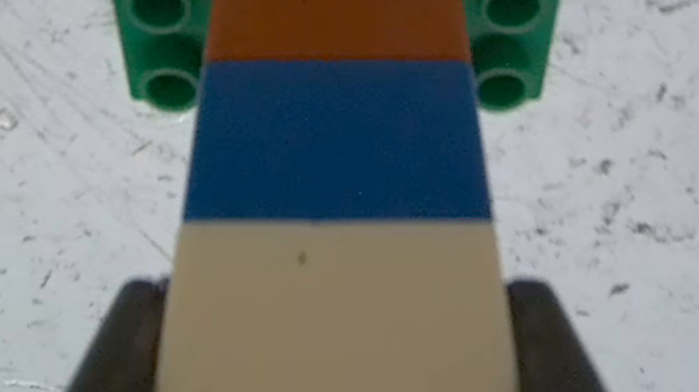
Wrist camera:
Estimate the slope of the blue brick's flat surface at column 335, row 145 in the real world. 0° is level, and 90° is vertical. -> 87 degrees
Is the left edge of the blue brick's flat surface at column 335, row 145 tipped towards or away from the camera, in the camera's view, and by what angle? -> 0 degrees
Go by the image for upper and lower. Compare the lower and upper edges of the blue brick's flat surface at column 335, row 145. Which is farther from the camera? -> upper
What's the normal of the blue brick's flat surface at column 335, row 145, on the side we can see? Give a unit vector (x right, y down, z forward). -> (0.01, -0.60, -0.80)
